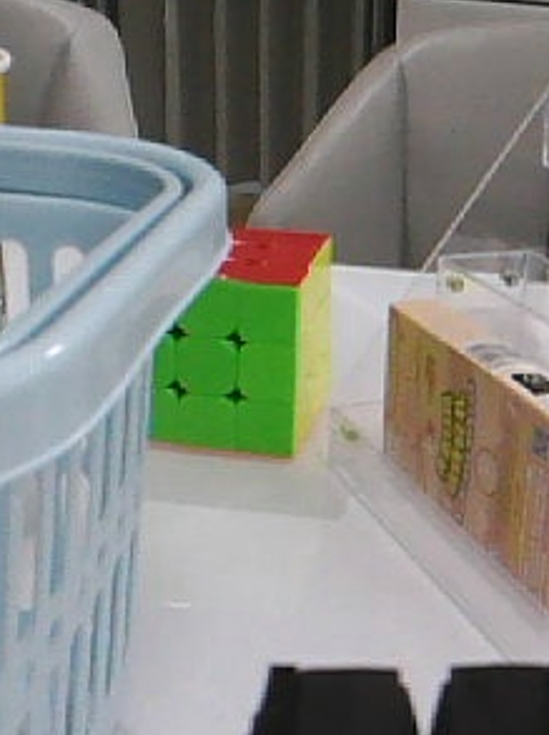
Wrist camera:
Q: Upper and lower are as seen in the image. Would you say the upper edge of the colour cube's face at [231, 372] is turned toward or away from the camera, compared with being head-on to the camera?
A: Toward.
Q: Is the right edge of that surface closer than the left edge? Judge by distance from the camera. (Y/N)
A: Y
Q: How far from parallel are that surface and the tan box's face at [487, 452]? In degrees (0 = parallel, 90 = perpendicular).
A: 57°.
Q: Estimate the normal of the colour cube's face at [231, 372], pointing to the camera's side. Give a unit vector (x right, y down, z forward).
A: (-0.21, 0.38, -0.90)
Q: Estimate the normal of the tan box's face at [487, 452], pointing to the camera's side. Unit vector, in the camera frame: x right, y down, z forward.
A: (-0.94, 0.10, -0.34)
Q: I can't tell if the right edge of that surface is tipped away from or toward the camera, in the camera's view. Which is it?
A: Toward.
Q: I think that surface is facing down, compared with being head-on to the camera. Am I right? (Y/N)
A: Y
